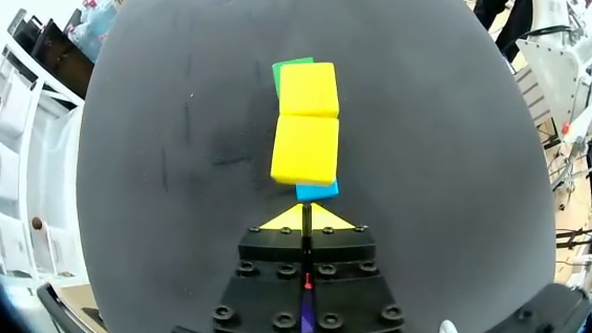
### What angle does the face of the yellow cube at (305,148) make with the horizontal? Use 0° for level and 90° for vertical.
0 deg

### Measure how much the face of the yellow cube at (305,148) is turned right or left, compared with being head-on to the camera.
1 deg left

